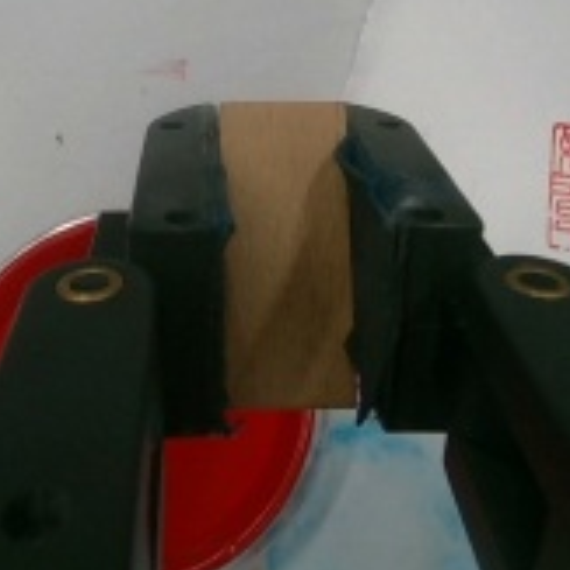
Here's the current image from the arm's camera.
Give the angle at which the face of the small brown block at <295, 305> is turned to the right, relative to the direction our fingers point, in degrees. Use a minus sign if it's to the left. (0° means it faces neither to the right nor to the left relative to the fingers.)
2
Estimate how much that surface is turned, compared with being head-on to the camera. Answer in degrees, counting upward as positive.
-10
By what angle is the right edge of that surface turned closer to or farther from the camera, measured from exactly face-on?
Farther from the camera by 6 degrees
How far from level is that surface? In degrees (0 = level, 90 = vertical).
24 degrees
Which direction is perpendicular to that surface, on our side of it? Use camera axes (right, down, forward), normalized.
(0.10, 0.14, -0.98)
